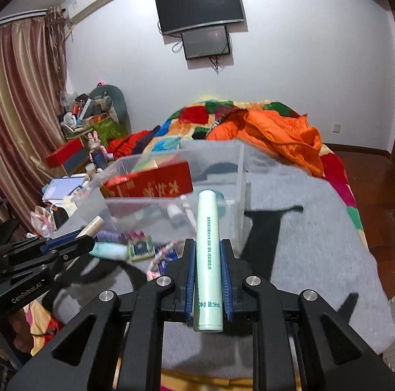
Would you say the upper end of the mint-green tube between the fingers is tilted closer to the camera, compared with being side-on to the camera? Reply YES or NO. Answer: NO
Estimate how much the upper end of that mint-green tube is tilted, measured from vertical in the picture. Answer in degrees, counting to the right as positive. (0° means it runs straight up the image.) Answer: -1
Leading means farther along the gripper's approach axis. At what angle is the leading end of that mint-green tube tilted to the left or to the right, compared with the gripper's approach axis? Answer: 0°
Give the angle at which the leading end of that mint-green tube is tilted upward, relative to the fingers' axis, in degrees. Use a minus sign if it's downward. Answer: 26
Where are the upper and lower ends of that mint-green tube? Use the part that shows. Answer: (x=207, y=190) and (x=208, y=333)
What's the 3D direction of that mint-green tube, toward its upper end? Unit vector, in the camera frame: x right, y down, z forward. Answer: [0.03, -0.64, 0.77]
